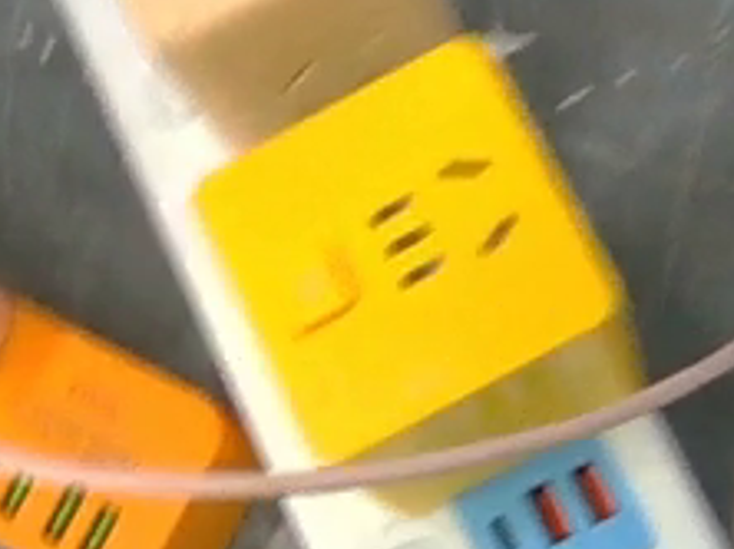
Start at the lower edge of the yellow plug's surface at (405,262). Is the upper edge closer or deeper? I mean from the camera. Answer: Deeper
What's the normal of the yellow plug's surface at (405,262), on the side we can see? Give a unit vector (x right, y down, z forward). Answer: (-0.25, -0.32, -0.91)
